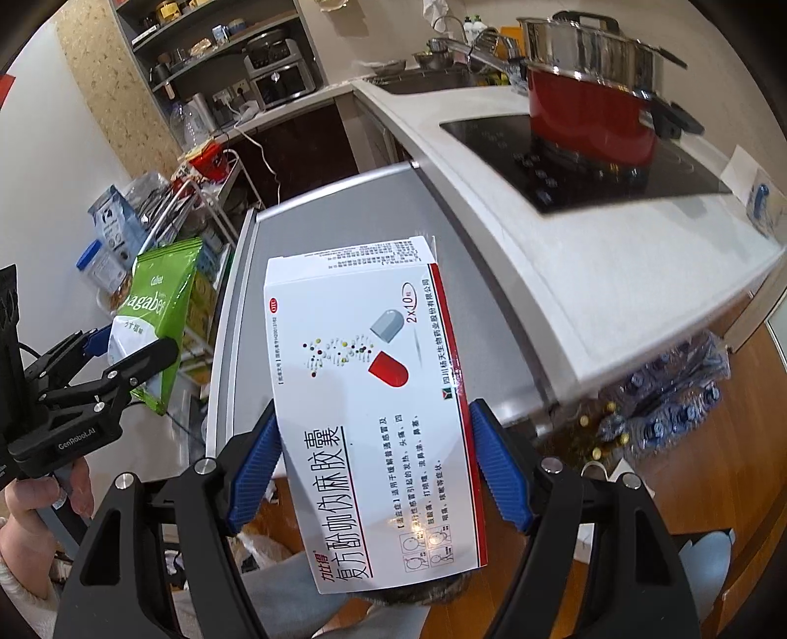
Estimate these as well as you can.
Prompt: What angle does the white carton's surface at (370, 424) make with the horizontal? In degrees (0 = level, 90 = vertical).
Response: 26°

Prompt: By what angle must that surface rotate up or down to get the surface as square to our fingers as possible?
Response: turn it down by 28°

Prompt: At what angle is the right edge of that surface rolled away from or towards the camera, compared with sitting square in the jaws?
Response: away by 3°

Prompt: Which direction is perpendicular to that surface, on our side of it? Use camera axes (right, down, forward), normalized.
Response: x=0.10, y=-0.27, z=-0.96

